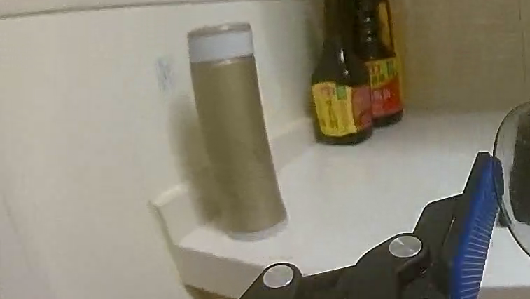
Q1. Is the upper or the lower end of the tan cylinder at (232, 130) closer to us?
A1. The upper end.

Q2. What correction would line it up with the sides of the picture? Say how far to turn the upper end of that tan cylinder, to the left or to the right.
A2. Turn it to the right by 11°.

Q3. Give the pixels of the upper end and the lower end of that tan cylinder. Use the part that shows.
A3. (218, 24) and (260, 233)

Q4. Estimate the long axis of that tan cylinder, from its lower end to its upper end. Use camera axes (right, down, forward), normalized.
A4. x=-0.20, y=-0.95, z=-0.26

